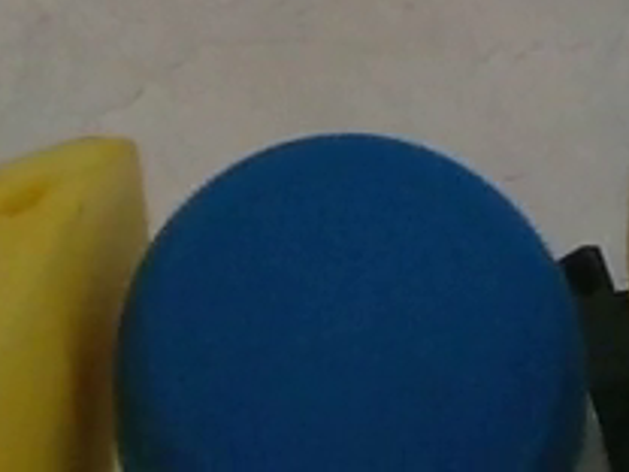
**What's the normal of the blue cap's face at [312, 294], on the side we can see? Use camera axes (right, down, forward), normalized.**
x=0.06, y=-0.34, z=-0.94

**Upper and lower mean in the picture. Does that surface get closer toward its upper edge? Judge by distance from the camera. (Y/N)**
N

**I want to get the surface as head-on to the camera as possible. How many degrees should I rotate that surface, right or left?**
Turn it 4° left.

